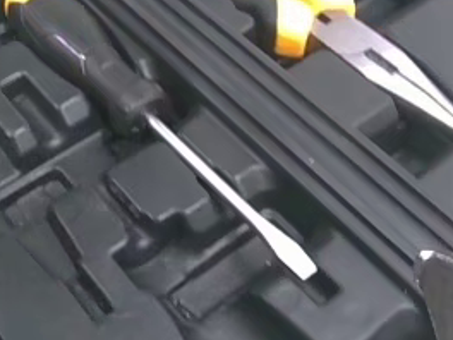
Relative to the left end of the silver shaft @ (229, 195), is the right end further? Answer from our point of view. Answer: No
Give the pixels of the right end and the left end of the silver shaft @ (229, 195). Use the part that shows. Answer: (313, 275) and (147, 117)
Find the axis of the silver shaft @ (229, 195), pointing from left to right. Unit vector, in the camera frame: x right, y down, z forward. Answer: x=0.67, y=0.62, z=-0.42
